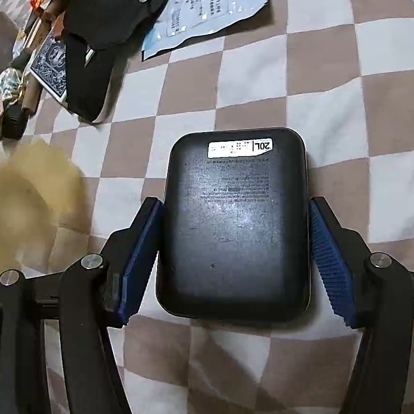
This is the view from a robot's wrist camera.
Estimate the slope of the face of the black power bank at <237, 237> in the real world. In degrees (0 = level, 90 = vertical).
8°
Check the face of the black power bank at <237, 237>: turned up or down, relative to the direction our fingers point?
up
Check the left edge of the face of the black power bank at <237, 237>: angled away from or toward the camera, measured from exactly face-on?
away
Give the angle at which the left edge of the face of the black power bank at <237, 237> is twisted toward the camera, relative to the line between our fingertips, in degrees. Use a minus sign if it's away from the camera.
-14
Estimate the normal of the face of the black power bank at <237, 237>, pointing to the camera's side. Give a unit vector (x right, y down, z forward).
(-0.33, -0.15, -0.93)
